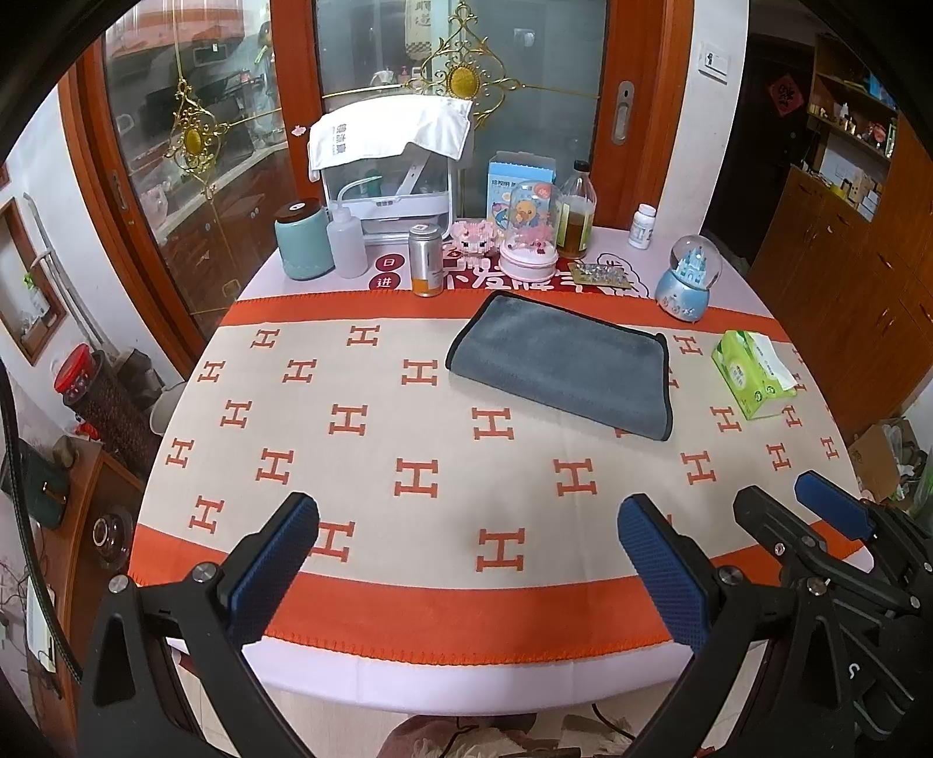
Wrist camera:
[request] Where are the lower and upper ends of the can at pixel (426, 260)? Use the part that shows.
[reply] (428, 296) and (423, 224)
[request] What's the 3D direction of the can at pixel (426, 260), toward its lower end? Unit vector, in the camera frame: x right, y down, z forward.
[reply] [0.01, 0.73, 0.68]
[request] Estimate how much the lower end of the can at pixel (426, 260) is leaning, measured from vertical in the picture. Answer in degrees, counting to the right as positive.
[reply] 4
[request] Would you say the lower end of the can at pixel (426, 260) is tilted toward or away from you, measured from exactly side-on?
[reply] Away.
